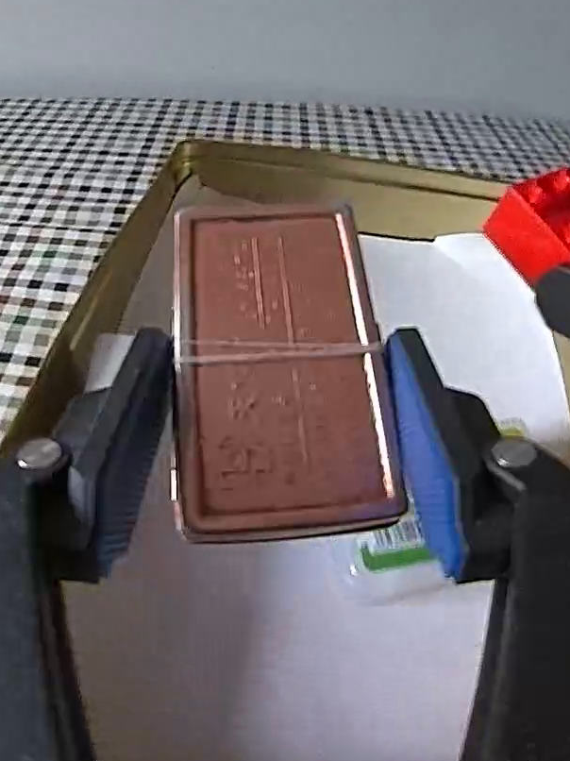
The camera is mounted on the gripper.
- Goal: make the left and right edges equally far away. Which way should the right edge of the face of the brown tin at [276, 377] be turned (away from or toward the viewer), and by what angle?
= 0°
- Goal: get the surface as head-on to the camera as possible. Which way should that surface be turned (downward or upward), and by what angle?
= turn it down by 24°
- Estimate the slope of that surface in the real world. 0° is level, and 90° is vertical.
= 17°
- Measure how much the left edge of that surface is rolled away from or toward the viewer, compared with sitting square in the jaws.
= away by 1°
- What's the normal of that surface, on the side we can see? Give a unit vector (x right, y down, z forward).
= [0.01, -0.39, -0.92]
